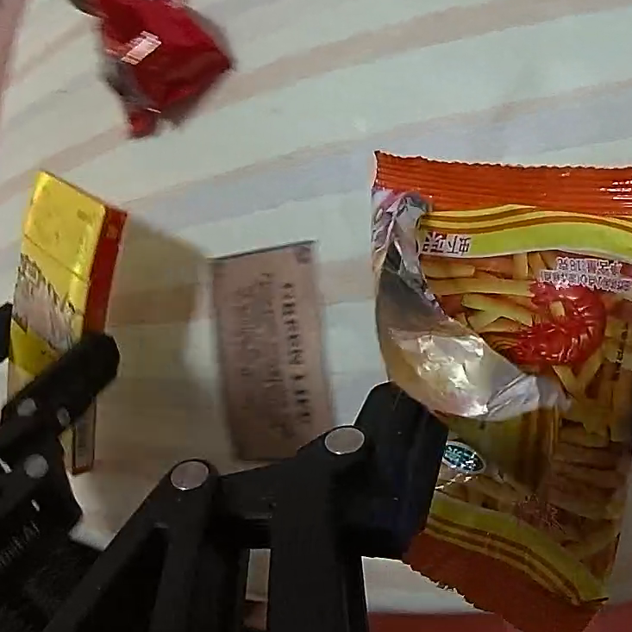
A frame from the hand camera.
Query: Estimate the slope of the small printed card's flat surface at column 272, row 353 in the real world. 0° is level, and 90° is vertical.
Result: 0 degrees
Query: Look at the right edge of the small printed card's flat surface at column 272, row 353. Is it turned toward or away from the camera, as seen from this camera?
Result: toward the camera
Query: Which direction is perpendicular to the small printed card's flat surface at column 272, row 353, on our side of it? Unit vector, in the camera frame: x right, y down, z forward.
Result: [-0.51, 0.01, -0.86]
